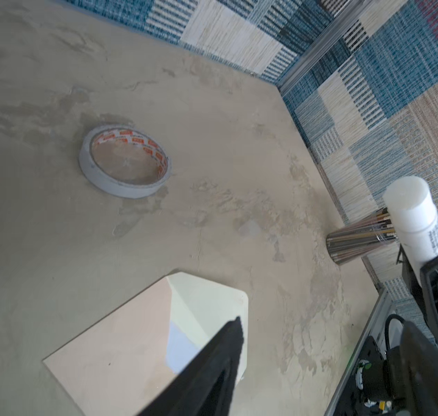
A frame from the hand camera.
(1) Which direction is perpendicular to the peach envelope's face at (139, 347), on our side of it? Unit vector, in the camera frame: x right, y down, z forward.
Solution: x=0.48, y=-0.43, z=-0.76
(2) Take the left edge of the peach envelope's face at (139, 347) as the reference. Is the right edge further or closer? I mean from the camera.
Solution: Further.
